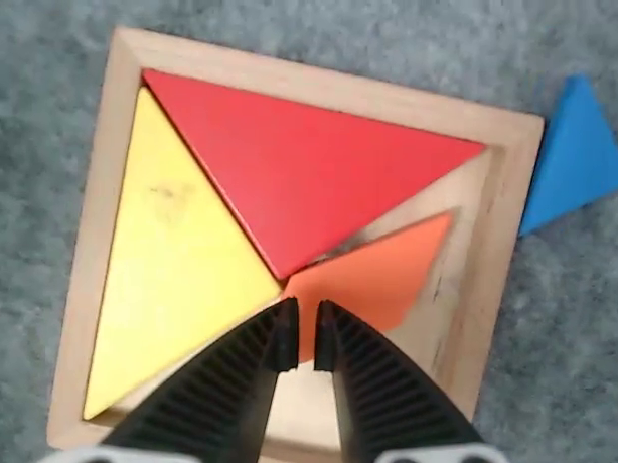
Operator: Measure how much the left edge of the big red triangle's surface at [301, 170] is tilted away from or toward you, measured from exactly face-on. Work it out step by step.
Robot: Normal (right, down, forward): [-0.04, 0.04, -1.00]
Result: 3° away
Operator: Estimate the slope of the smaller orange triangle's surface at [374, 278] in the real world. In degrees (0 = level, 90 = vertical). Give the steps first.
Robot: Normal (right, down, forward): [0.00, 0.11, -0.99]
Up: [-0.03, 0.07, -1.00]
Result: 3°
